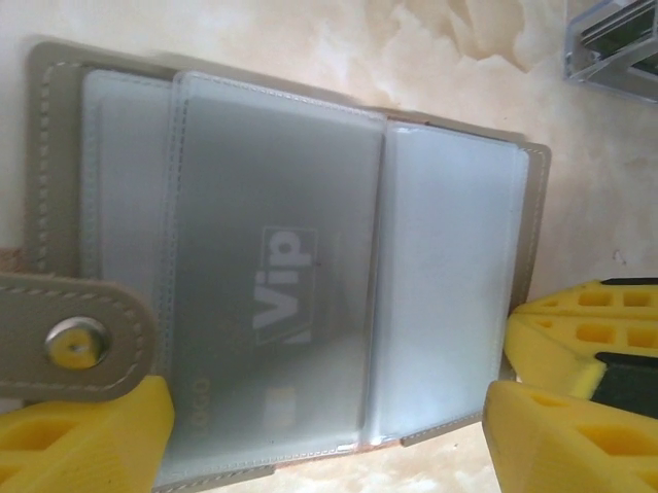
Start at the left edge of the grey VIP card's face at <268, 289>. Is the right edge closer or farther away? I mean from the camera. farther away
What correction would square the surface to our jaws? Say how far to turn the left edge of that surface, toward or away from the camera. turn it away from the camera by 26 deg
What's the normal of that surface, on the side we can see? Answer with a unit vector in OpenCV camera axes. [0.45, 0.06, -0.89]
